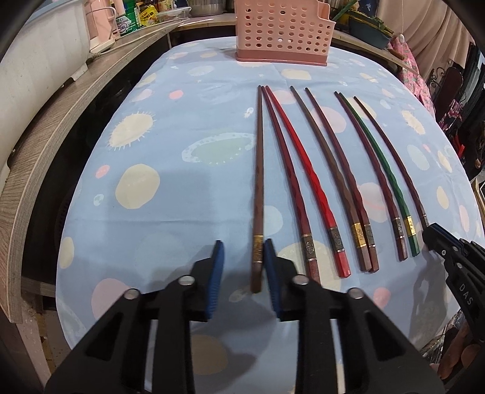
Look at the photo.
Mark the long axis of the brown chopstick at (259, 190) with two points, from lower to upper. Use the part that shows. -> (255, 293) and (259, 86)
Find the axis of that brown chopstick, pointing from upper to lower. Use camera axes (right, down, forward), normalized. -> x=-0.06, y=0.88, z=-0.47
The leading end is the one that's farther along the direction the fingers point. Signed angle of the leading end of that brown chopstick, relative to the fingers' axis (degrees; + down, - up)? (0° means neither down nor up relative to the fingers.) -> -47
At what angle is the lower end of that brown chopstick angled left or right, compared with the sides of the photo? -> 1 degree left
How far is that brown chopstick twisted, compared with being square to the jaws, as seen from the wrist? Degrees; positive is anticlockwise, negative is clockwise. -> -5
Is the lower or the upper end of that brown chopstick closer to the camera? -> lower
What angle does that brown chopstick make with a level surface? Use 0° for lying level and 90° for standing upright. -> 1 degree
